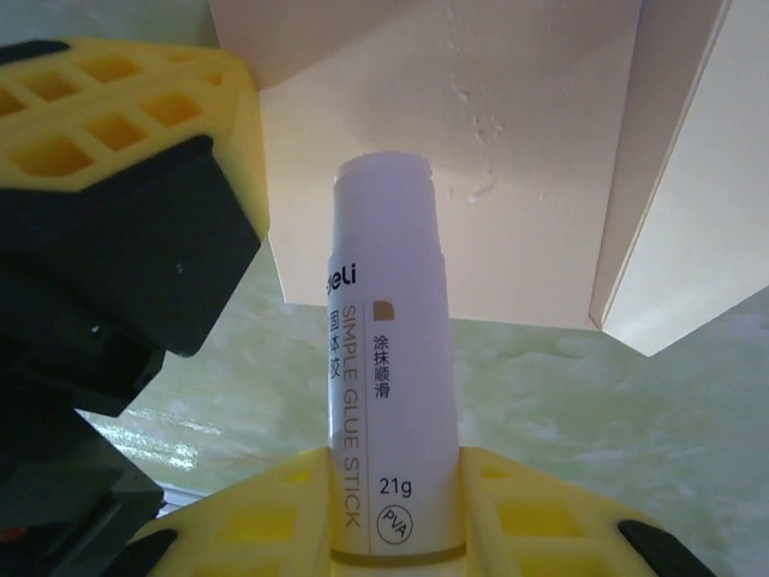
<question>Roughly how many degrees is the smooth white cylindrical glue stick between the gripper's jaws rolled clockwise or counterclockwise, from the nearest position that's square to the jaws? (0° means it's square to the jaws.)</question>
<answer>0 degrees.</answer>
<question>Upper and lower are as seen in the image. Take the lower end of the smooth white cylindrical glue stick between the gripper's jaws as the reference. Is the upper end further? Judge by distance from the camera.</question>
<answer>Yes.</answer>
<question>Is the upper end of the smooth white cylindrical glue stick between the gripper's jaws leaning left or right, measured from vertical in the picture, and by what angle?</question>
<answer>1 degree left.</answer>
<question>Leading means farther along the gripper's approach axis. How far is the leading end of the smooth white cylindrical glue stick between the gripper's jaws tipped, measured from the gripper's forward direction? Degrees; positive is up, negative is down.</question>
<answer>48</answer>
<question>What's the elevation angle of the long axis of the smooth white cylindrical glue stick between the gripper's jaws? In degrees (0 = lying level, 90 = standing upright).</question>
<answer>59 degrees.</answer>
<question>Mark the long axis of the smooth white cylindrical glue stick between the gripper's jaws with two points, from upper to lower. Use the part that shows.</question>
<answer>x=387, y=153 and x=397, y=563</answer>
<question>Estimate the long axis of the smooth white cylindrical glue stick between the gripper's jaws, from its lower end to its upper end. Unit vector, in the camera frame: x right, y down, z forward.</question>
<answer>x=-0.02, y=-0.95, z=0.30</answer>
